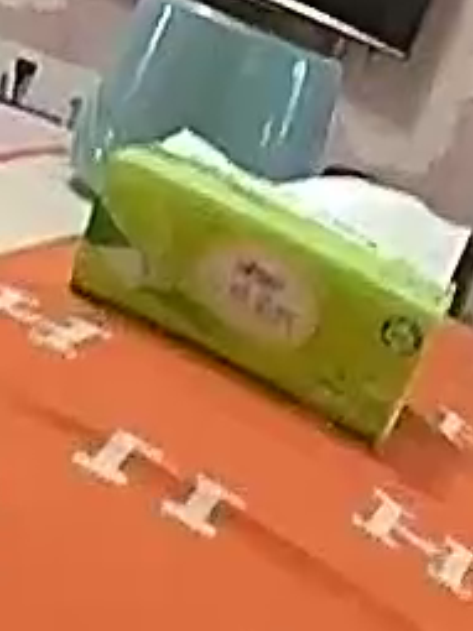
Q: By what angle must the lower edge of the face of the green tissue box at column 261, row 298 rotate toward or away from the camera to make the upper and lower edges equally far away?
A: turn it 6 degrees toward the camera
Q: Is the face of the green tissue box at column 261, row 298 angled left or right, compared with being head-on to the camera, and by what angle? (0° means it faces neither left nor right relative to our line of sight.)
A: 10 degrees left
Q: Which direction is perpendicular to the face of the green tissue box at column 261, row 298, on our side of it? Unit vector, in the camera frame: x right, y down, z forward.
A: [-0.19, 0.12, -0.98]
